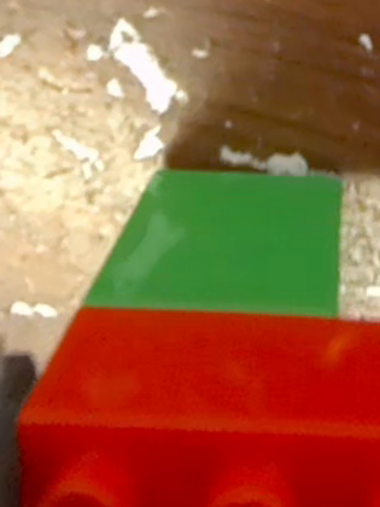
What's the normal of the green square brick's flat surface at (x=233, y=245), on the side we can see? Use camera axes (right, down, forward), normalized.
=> x=0.01, y=-0.88, z=-0.48
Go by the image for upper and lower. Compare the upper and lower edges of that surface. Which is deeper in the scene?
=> the upper edge
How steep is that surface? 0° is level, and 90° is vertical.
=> 87 degrees
